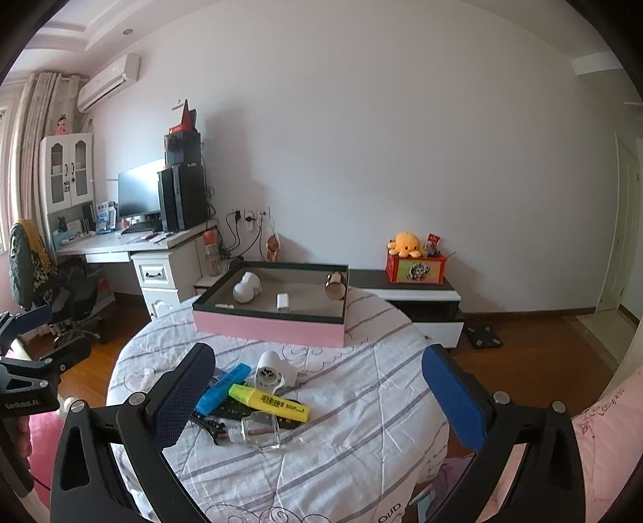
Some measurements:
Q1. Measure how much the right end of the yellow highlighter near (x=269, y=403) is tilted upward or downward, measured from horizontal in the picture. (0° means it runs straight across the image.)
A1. 19 deg down

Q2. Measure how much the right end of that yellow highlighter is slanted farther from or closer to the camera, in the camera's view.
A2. 12 deg closer

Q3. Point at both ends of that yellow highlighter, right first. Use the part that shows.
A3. (x=309, y=416) and (x=229, y=388)

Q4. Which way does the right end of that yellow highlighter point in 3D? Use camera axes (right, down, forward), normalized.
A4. (0.97, 0.21, -0.16)

